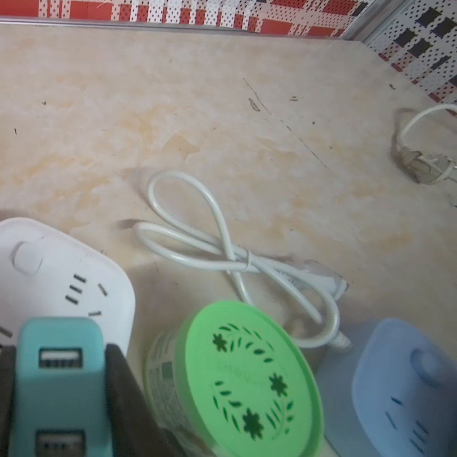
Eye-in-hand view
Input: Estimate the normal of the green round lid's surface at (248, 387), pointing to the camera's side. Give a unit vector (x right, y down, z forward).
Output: (0.61, -0.46, -0.64)
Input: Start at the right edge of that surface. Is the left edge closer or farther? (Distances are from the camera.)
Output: Closer.
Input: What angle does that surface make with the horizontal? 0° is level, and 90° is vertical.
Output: 2°.
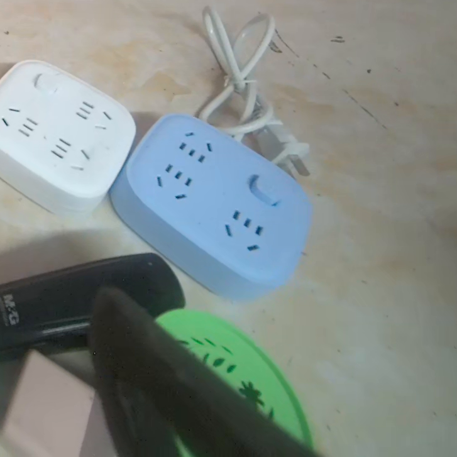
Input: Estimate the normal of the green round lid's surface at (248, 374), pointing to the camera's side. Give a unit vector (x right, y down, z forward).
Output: (0.53, -0.43, -0.73)
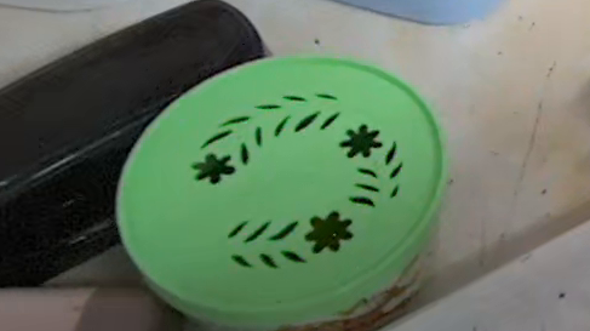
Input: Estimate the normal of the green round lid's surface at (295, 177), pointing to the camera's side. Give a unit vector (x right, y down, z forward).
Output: (-0.10, -0.45, -0.89)
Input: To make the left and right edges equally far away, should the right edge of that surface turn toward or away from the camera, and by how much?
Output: Turn it away from the camera by 7°.
